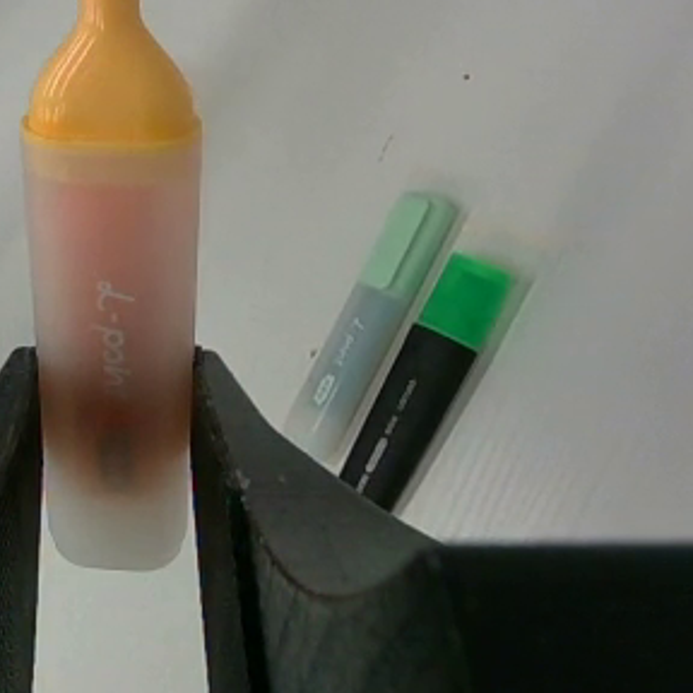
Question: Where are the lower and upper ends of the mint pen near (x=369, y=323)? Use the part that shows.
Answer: (x=305, y=451) and (x=433, y=194)

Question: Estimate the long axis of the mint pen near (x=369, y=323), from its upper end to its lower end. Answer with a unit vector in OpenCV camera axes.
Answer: x=-0.45, y=0.89, z=-0.04

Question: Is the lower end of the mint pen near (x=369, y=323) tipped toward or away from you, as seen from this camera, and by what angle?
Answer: Toward me by 4 deg.

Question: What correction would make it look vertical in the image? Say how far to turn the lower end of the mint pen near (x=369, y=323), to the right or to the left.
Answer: Turn it to the right by 27 deg.

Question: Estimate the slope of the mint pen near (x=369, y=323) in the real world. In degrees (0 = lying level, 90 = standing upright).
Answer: 2 deg.

